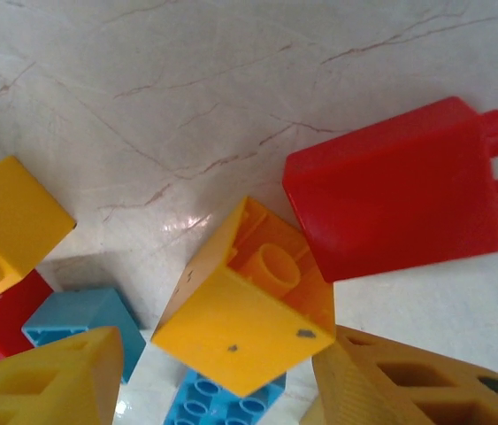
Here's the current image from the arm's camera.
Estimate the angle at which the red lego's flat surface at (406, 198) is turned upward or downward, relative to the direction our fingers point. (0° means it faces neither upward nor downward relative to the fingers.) 1 deg downward
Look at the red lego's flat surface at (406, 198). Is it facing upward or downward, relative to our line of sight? Downward
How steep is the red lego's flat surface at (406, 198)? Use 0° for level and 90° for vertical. 6 deg
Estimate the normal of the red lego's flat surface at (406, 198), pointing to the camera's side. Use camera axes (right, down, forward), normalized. x=-0.17, y=0.44, z=-0.88
